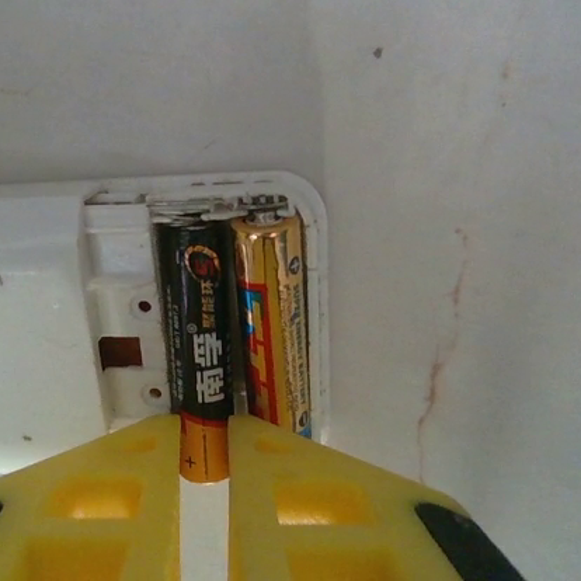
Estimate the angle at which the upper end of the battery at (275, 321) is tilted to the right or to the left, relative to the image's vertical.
3° left
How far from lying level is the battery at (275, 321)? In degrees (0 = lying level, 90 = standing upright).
2°
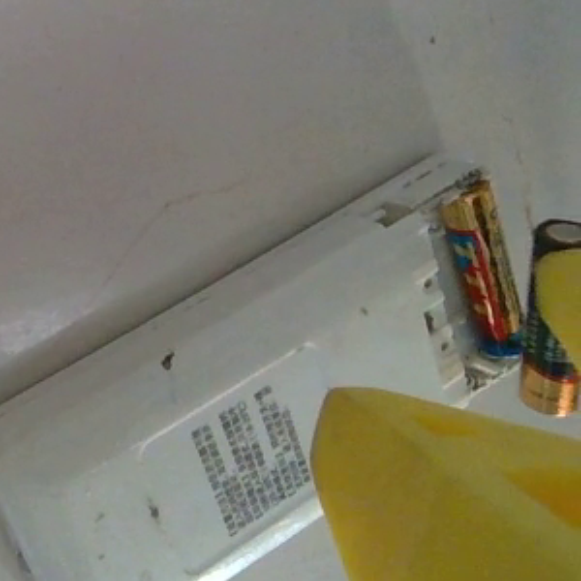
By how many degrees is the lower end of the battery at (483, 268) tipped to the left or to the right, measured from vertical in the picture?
15° right
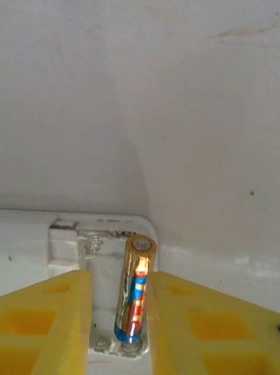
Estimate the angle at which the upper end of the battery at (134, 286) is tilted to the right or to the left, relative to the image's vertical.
9° right
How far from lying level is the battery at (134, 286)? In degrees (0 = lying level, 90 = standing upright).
2°
